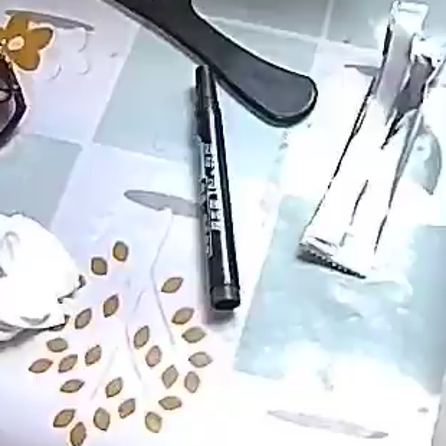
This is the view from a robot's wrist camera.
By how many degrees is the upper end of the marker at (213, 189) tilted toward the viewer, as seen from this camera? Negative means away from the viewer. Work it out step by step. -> Ends: upper (202, 65); lower (225, 313)
Axis, lower to upper (right, down, forward): (-0.09, -0.90, 0.43)
Result: -28
